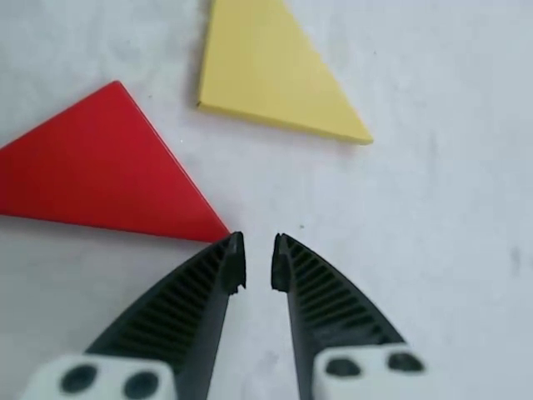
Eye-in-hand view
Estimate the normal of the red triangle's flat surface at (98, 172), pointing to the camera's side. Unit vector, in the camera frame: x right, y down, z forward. (0.30, 0.01, -0.96)
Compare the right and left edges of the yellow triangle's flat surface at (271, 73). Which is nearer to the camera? the left edge
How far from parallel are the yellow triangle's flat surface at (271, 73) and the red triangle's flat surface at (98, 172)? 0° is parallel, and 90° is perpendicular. 2 degrees
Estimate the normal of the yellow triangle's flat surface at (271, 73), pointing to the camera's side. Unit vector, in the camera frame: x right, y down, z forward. (0.26, -0.01, -0.97)
